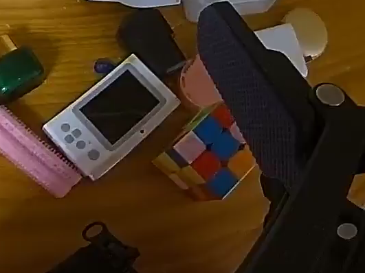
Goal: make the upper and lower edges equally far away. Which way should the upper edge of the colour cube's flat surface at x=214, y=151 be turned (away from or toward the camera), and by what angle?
Turn it toward the camera by 6 degrees.
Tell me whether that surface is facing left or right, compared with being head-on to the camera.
Right.
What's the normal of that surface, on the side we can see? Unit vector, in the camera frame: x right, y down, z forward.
(0.34, -0.13, -0.93)
